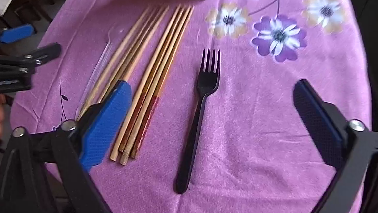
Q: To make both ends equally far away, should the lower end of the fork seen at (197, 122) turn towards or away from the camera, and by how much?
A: turn it 8° away from the camera
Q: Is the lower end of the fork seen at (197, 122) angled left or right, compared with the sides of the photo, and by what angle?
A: 14° left
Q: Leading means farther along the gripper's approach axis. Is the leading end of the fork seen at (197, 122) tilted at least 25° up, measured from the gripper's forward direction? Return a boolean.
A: true
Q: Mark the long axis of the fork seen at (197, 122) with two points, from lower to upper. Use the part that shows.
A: (179, 193) and (214, 49)
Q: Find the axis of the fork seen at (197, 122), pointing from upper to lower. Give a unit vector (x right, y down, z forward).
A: [-0.25, 0.95, -0.19]
